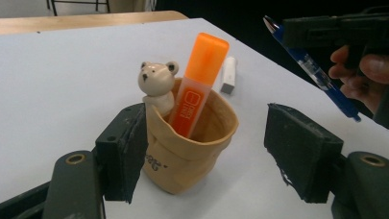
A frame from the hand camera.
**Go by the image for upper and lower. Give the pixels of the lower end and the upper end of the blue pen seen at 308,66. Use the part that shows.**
360,120 and 262,18

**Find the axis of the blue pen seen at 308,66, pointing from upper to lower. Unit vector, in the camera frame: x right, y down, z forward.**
x=0.75, y=0.62, z=0.22

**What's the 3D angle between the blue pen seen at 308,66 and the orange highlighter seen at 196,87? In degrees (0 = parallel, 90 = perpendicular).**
68°

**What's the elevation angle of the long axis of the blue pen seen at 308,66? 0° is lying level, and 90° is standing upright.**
23°

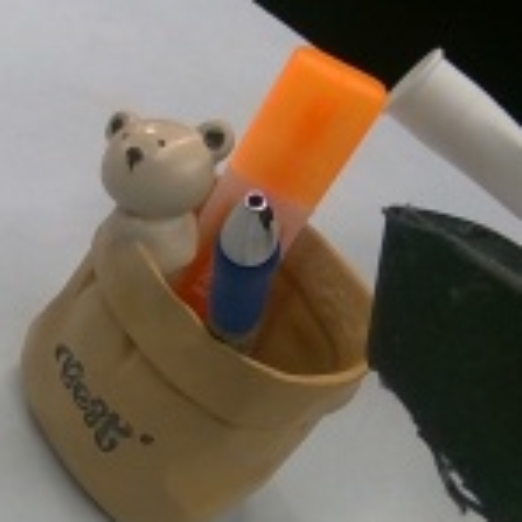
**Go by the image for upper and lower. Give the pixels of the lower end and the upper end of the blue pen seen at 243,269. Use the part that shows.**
227,345 and 260,192

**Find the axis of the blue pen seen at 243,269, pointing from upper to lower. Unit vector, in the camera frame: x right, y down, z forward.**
x=-0.11, y=0.44, z=0.89

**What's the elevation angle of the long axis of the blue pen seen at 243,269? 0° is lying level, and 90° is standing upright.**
57°

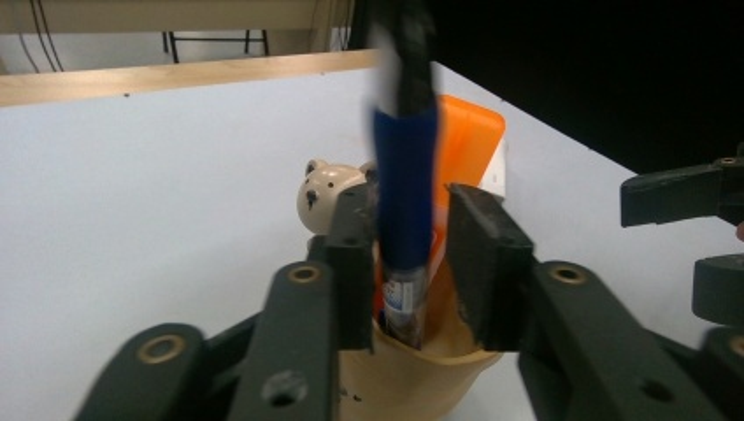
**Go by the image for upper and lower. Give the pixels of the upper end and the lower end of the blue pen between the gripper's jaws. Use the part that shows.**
408,0 and 402,345

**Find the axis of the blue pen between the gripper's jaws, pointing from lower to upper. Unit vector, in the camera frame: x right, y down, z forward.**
x=-0.03, y=-0.87, z=-0.50

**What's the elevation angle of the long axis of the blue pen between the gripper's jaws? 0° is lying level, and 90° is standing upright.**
73°

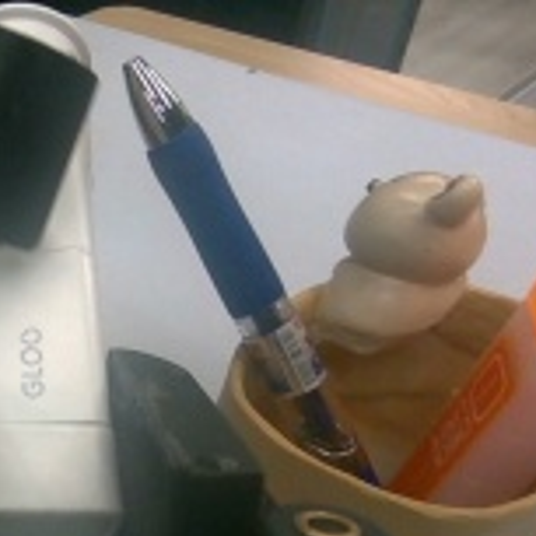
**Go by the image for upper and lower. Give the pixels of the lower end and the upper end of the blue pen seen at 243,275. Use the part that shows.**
349,492 and 135,58

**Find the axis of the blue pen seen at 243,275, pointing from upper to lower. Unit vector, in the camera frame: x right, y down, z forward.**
x=0.42, y=0.87, z=0.28

